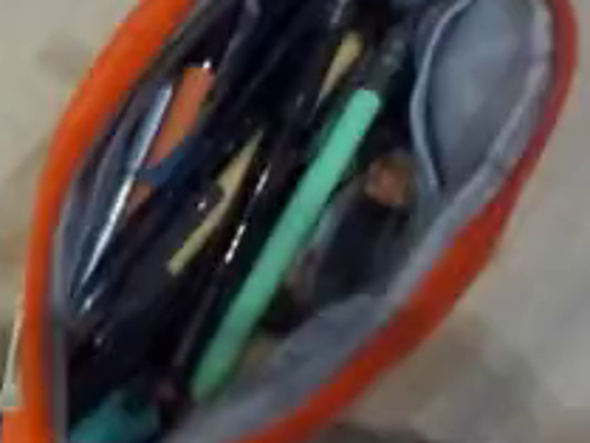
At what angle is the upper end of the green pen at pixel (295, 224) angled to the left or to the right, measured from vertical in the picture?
To the right by 30 degrees.
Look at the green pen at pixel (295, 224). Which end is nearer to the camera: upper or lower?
The lower end.
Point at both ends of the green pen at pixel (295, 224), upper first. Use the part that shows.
(406, 31) and (196, 399)
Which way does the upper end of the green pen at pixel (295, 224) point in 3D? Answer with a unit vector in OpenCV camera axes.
x=0.45, y=-0.85, z=0.29
